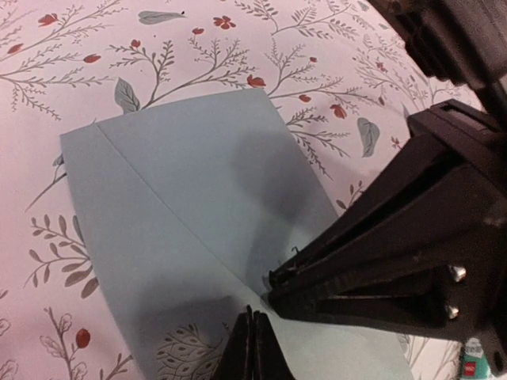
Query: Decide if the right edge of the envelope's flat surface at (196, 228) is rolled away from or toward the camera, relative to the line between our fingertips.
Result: away
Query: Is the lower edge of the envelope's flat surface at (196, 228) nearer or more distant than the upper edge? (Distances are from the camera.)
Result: nearer
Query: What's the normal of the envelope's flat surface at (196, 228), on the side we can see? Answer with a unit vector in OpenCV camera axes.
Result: x=0.31, y=-0.37, z=-0.88
